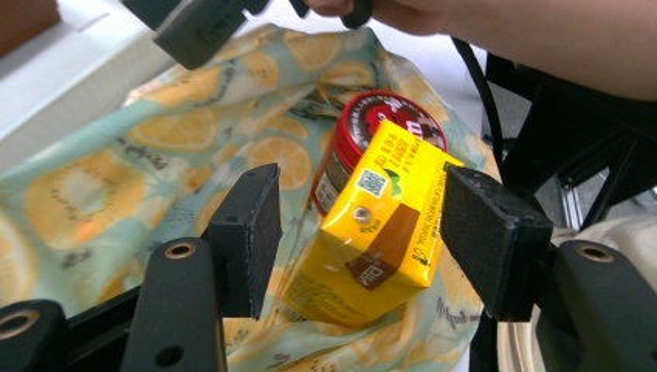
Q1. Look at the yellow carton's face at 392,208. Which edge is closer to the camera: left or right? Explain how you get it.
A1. Normal (right, down, forward): x=0.28, y=-0.51, z=-0.81
Result: The left edge

